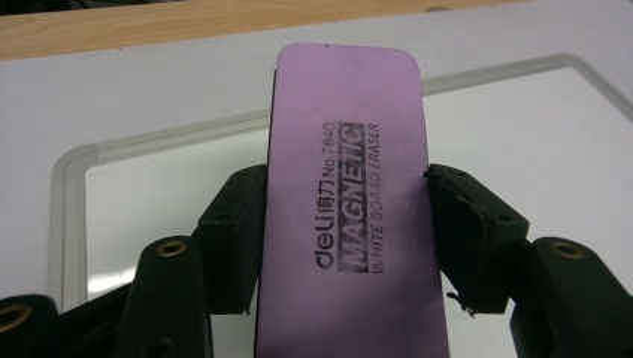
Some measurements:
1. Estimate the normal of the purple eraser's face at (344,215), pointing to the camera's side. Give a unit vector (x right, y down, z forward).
[0.06, -0.35, -0.93]
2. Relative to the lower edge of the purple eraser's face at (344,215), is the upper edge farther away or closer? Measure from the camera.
farther away
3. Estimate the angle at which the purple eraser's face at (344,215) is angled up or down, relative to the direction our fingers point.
up by 38 deg
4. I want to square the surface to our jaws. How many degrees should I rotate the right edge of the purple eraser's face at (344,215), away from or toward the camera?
turn it toward the camera by 3 deg
